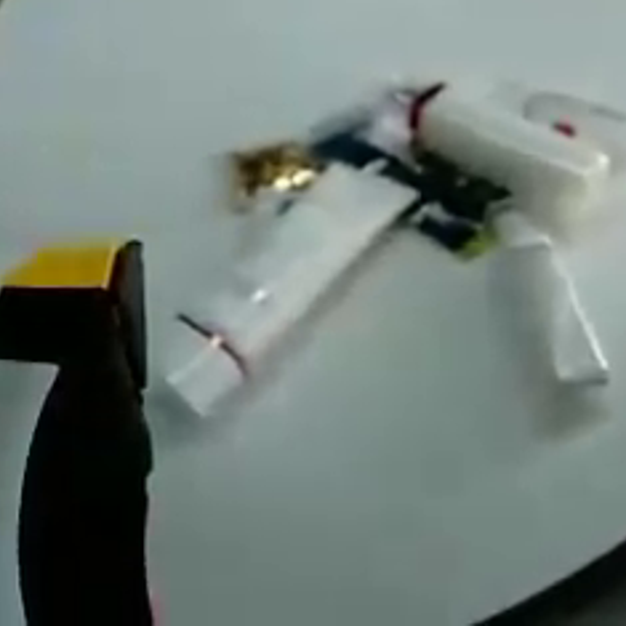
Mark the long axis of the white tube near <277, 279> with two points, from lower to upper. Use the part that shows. <170, 389> and <383, 165>
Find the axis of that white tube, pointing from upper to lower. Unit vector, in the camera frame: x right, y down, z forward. x=-0.53, y=0.67, z=-0.51
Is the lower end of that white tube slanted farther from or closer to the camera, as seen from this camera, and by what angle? 34° closer
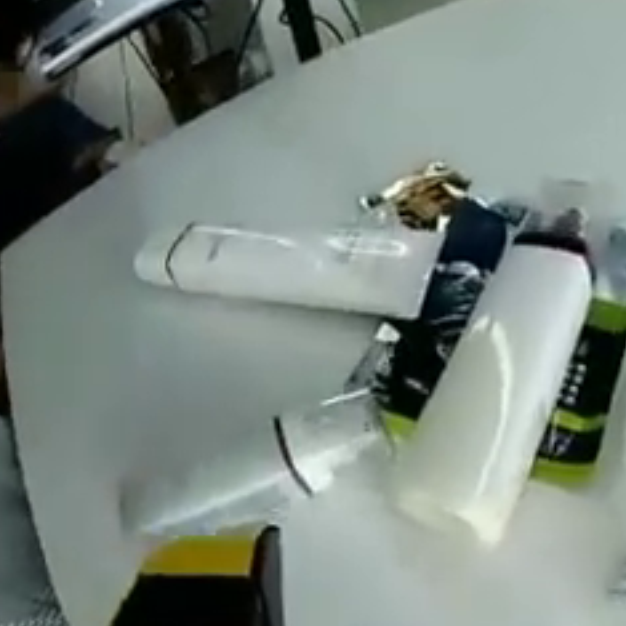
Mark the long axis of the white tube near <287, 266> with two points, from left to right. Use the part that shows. <137, 256> and <439, 276>
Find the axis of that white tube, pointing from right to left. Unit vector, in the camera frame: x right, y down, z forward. x=-0.93, y=-0.08, z=0.37
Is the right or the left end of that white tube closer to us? right
